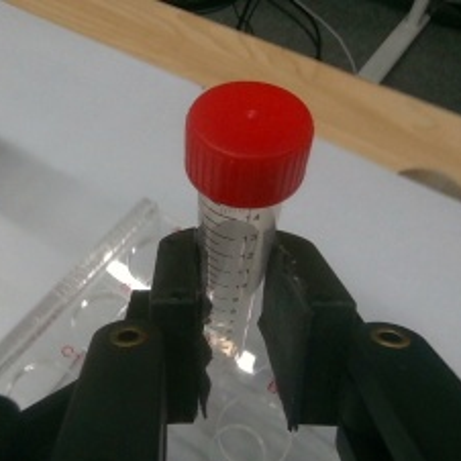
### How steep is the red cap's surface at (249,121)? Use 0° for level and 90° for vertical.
3°.

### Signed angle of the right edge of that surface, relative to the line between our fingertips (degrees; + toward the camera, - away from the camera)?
1

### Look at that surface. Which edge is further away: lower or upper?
Upper.

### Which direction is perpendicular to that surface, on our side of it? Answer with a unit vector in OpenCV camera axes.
x=0.06, y=-0.60, z=-0.79

